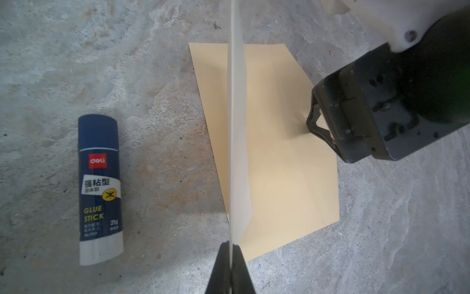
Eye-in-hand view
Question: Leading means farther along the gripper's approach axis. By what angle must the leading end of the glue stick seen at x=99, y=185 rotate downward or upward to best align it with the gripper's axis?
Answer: Turn it down by 54°.

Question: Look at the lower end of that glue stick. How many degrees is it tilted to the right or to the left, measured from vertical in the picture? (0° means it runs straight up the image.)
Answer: Right by 2°.

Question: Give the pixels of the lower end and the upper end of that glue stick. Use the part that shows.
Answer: x=102, y=261 and x=97, y=114

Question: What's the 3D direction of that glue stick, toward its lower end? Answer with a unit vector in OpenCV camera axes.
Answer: x=0.17, y=0.96, z=-0.20

